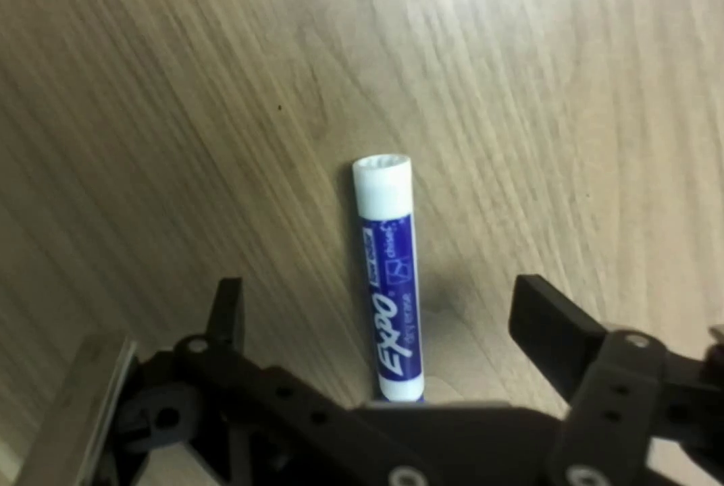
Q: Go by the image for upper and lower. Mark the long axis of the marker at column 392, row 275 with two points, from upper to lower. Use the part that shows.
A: column 382, row 154 and column 402, row 401
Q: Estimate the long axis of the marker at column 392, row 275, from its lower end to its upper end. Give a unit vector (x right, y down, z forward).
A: [-0.10, -0.89, -0.45]
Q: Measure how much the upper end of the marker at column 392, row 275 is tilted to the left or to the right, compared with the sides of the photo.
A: 5 degrees to the left.
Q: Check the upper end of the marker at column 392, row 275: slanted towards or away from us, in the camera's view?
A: Towards us.
